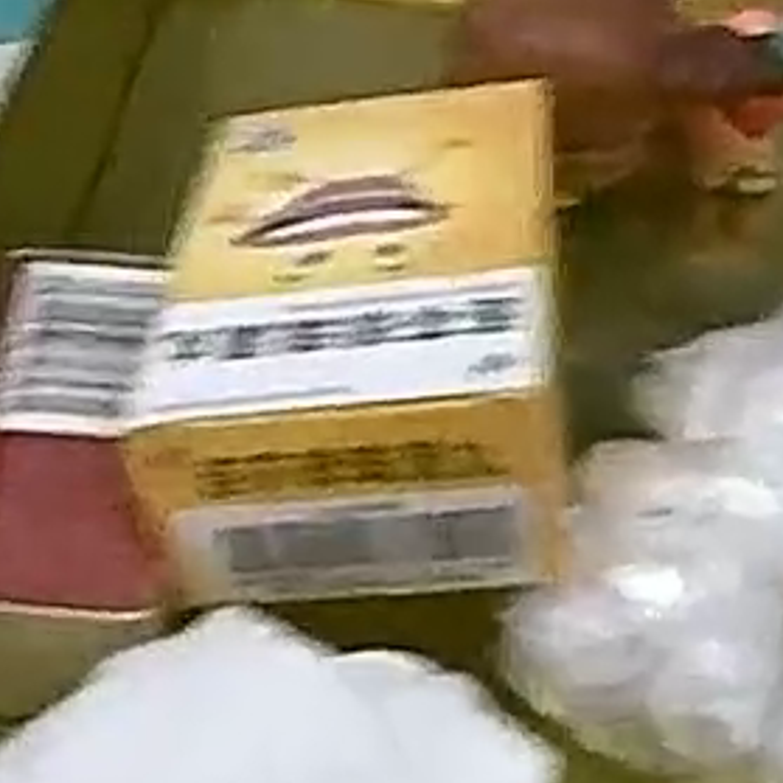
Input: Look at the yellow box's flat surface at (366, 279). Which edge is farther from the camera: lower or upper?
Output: Upper.
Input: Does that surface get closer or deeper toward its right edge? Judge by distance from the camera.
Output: Closer.
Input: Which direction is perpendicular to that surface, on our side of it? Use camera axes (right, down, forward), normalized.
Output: x=-0.13, y=-0.80, z=-0.58
